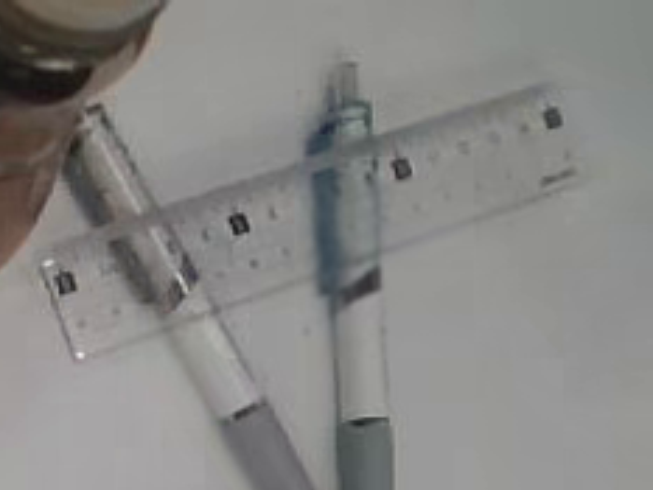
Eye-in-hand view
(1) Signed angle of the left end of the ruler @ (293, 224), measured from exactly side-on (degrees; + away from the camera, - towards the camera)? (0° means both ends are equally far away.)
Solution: -40
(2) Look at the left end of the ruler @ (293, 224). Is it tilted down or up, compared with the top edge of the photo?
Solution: Down
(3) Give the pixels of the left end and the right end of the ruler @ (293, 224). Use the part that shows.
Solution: (51, 307) and (573, 129)
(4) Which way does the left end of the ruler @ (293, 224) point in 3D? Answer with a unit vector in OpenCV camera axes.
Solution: (-0.74, 0.23, -0.63)
